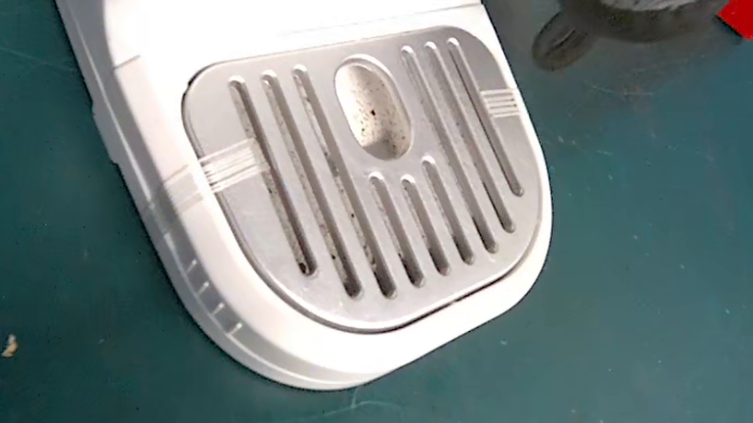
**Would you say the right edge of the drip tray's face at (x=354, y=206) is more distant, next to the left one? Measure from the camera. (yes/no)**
yes

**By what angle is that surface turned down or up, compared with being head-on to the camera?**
up by 20°

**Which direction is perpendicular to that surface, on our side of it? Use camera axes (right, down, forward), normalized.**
(0.49, -0.30, -0.82)

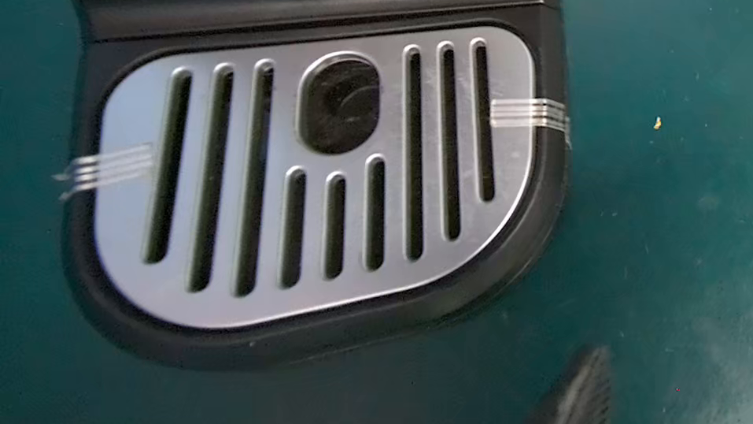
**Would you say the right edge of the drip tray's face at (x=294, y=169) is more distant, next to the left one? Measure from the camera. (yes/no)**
no

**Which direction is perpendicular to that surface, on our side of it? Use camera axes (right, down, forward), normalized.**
(-0.33, -0.11, -0.94)

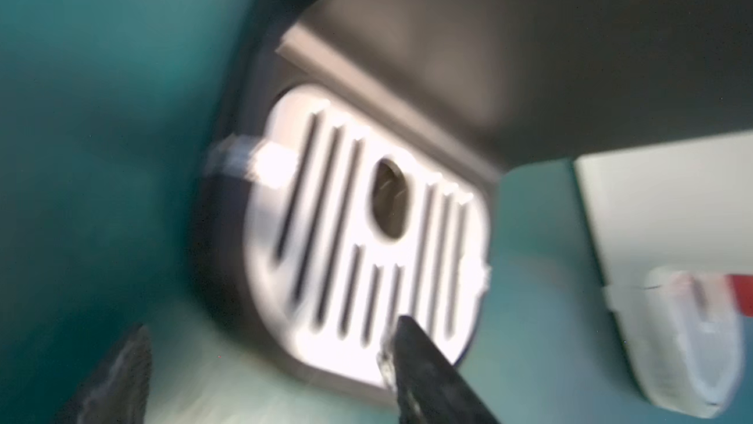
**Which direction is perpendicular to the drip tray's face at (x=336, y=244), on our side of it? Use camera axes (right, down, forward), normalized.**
(0.67, 0.05, -0.74)

